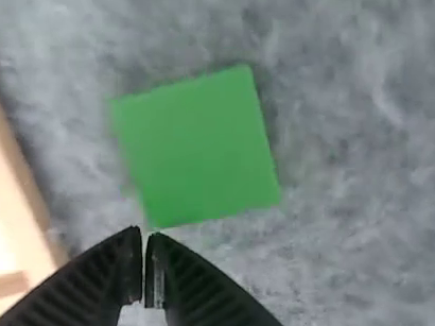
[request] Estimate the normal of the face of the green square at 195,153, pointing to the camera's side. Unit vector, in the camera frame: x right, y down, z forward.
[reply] x=0.00, y=0.32, z=-0.95
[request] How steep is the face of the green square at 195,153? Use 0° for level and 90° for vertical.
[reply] 1°
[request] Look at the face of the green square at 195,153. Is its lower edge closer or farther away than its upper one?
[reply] Farther away
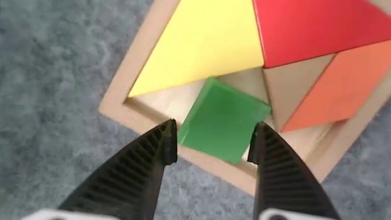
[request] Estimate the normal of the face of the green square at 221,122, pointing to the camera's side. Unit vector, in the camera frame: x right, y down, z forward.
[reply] x=-0.03, y=0.32, z=-0.95
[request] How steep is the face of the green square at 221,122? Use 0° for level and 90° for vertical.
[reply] 1°
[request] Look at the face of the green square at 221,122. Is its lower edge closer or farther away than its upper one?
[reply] Farther away
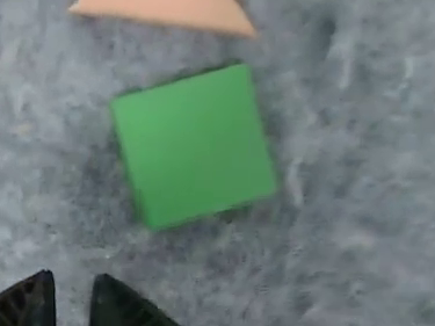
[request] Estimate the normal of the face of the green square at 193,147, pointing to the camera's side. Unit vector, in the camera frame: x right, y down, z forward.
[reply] x=0.28, y=0.01, z=-0.96
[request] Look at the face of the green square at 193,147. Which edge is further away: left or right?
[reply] Right
